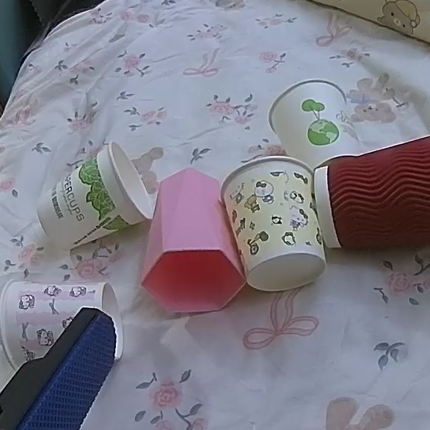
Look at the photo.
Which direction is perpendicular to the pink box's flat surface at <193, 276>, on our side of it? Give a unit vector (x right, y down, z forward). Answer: [0.07, 0.64, -0.76]
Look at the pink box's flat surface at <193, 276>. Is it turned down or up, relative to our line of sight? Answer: Down.
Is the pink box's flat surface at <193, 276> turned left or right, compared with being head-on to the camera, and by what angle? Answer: Right by 4°.
